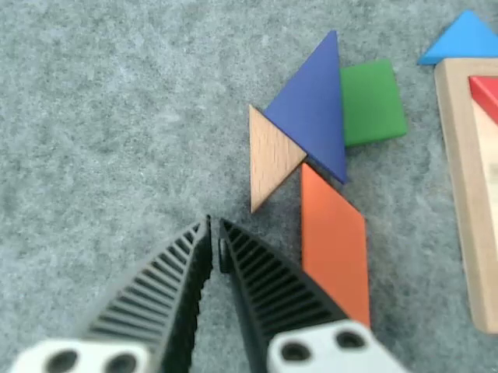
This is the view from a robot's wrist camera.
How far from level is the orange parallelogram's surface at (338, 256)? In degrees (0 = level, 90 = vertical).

3 deg

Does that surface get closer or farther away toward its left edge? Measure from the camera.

closer

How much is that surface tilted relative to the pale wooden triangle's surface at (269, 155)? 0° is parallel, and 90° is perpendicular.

6 deg

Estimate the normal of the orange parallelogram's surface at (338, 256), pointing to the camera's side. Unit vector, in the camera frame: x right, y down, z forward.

x=0.10, y=-0.21, z=-0.97

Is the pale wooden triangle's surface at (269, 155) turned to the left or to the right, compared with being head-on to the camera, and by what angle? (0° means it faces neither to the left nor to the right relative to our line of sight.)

6 deg right

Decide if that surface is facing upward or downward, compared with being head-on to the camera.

up

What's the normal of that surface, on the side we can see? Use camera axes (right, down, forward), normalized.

x=0.05, y=-0.13, z=-0.99

